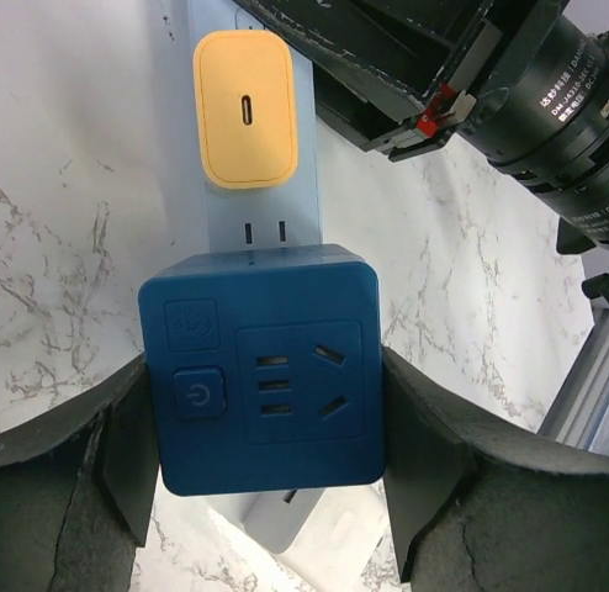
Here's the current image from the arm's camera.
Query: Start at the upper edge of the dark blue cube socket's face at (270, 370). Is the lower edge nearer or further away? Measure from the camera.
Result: further away
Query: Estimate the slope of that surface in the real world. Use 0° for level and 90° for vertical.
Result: 38 degrees
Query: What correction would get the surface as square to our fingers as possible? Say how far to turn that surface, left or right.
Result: turn it left by 1 degree
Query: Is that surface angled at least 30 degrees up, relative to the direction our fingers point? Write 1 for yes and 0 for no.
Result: 1
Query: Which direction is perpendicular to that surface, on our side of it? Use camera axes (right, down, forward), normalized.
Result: [0.07, 0.11, -0.99]
